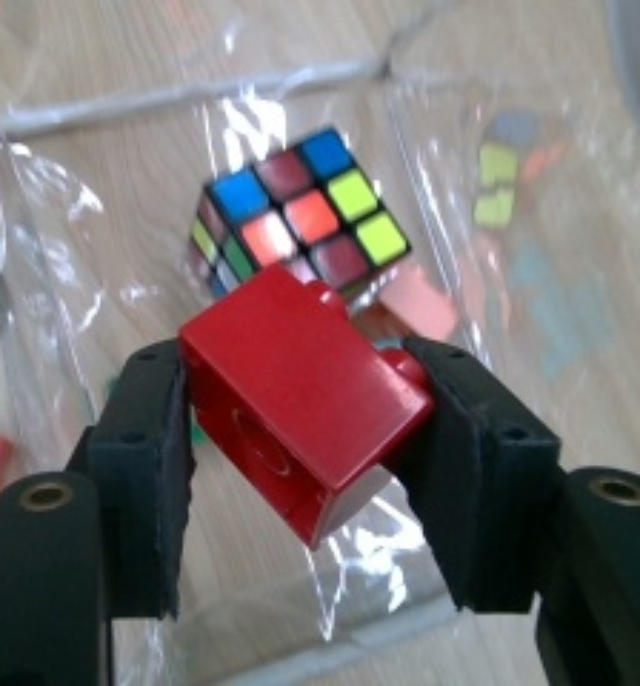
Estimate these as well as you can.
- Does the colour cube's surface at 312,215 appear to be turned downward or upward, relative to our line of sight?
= upward
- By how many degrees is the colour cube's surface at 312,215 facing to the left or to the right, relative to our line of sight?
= to the right by 19°
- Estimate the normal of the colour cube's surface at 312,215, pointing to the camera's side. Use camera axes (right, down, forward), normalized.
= [0.31, -0.20, -0.93]
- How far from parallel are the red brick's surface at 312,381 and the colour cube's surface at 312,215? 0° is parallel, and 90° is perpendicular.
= 21°
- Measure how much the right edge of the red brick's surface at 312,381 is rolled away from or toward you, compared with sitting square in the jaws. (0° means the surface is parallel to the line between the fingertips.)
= 0°
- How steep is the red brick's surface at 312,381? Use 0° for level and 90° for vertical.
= 19°
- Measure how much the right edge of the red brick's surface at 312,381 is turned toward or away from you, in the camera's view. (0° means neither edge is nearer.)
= away from me by 7°
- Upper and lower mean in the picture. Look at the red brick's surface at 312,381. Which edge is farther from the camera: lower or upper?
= the upper edge
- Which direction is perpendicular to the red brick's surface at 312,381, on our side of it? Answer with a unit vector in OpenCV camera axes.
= [0.12, -0.50, -0.86]
